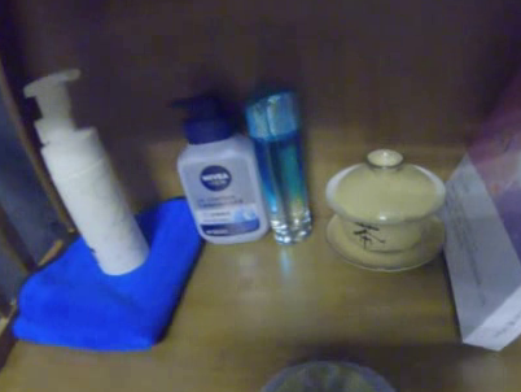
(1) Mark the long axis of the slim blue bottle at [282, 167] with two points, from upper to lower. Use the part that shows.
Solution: [269, 92] and [296, 243]
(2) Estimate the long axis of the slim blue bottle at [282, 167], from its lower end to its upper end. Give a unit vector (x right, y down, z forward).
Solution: x=-0.18, y=-0.80, z=-0.57
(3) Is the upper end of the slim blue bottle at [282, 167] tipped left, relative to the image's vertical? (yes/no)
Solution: Yes.
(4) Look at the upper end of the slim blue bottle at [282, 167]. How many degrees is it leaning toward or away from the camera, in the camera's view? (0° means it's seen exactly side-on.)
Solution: 33 deg toward.
